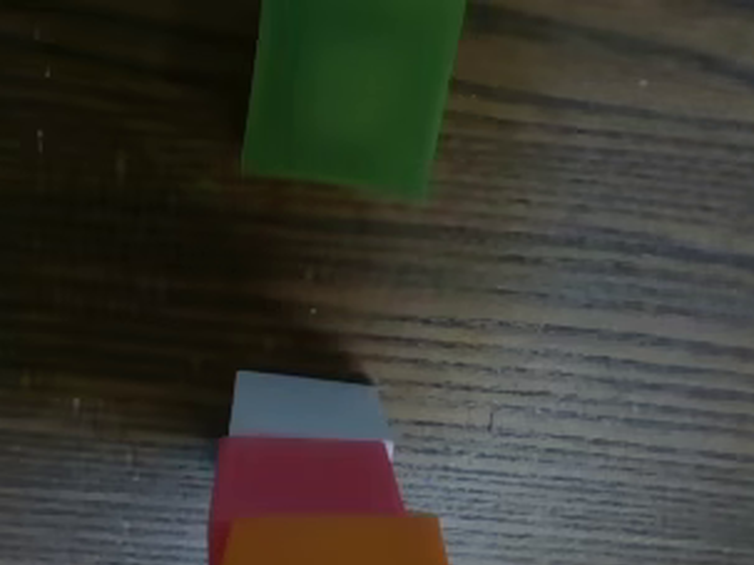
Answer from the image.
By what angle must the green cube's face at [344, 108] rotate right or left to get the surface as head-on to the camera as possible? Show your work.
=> Normal (right, down, forward): x=0.14, y=0.19, z=-0.97
Result: Turn it 6 degrees left.
